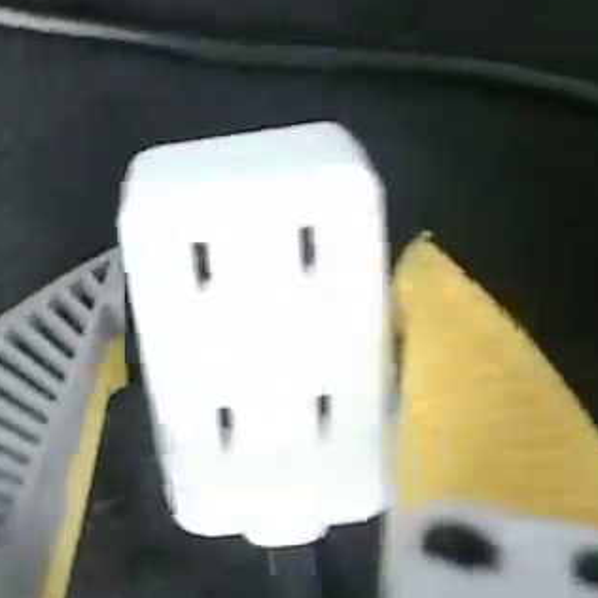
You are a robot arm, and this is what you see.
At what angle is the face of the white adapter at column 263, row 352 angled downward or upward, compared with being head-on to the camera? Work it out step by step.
Normal (right, down, forward): (0.12, 0.43, -0.89)
Result: Down by 29 degrees
